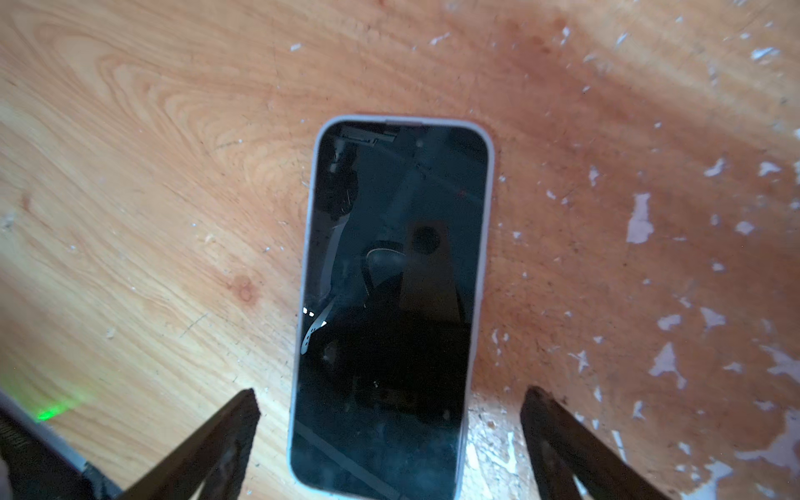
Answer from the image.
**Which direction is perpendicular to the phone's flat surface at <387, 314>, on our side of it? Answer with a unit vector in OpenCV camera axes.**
x=-0.09, y=0.03, z=-1.00

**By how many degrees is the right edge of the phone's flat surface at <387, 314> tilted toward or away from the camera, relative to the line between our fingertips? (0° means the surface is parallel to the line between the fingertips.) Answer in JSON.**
{"direction": "toward", "degrees": 7}

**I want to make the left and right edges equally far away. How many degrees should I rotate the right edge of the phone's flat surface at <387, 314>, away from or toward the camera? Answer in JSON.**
{"turn": "away", "degrees": 8}

